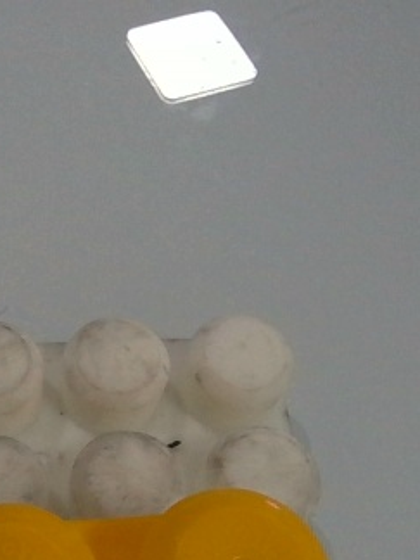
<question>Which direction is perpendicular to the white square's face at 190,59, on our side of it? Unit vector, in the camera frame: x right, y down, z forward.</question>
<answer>x=0.22, y=-0.61, z=-0.76</answer>
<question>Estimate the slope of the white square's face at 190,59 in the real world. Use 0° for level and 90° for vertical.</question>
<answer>0°</answer>
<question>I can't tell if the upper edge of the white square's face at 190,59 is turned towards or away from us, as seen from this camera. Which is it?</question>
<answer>away from us</answer>
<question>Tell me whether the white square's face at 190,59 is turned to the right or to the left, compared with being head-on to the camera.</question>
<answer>to the right</answer>
